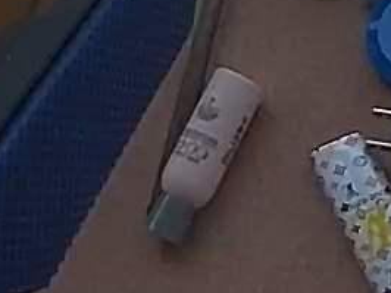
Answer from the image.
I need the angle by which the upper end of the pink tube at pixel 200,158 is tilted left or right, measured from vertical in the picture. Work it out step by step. Ends: upper 244,76; lower 157,240
Result: Right by 28 deg.
